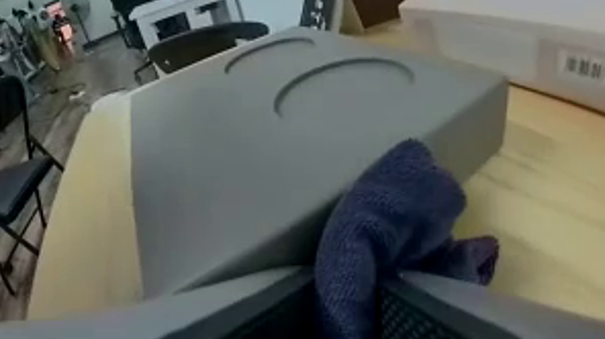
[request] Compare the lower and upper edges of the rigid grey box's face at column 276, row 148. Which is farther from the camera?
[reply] the upper edge
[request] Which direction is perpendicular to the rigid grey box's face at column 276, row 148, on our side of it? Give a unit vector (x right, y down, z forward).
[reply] x=-0.28, y=-0.74, z=-0.61
